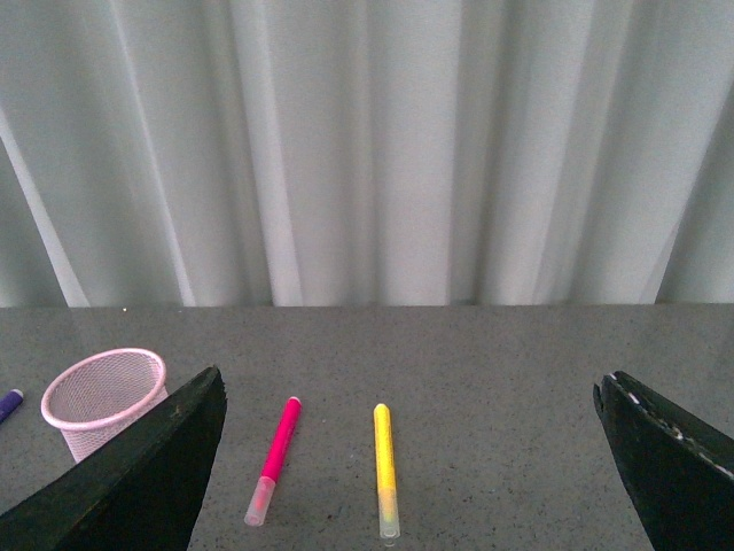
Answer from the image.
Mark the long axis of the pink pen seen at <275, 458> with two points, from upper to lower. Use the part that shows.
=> <297, 398> and <251, 525>
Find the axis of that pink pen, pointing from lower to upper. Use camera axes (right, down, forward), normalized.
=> (0.12, -0.47, 0.87)
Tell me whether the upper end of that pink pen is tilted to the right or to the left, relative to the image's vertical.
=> to the right
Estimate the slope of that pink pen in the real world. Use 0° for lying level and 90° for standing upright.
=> 0 deg
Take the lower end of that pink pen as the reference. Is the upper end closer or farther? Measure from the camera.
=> farther
